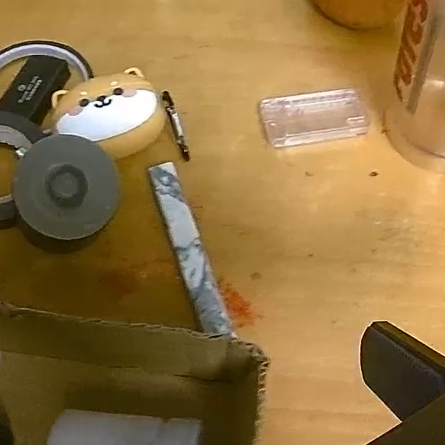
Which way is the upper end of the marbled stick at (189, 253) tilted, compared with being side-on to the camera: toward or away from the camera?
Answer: Away
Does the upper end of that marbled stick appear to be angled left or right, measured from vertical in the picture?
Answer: Left
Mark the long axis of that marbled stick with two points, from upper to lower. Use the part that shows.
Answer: (157, 164) and (221, 341)
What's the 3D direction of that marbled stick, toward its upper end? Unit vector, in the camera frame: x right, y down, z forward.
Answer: x=-0.33, y=-0.83, z=0.45
